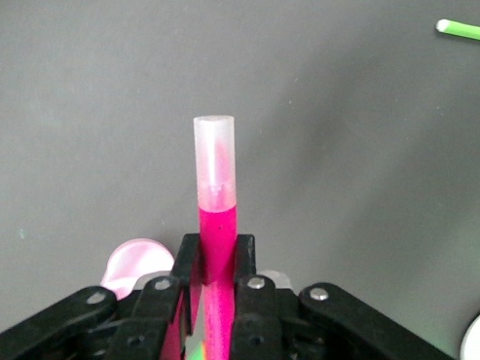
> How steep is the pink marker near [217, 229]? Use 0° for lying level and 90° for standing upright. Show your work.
Ends: upper [215, 116]; lower [221, 359]
Axis, lower to upper (right, down, forward): (-0.02, -0.99, -0.11)
Up: (0.14, 0.26, -0.96)
Result: 9°
